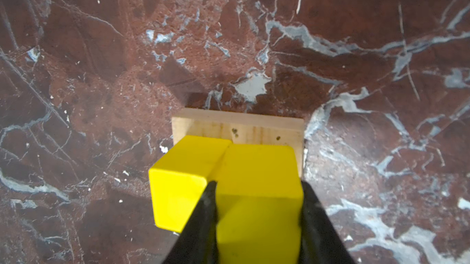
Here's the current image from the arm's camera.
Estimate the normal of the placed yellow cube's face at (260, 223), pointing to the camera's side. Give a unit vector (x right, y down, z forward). (-0.08, 0.38, -0.92)
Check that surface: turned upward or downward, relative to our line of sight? Down
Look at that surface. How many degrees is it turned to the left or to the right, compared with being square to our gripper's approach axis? Left by 1 degree
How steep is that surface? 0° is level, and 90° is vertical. 16 degrees
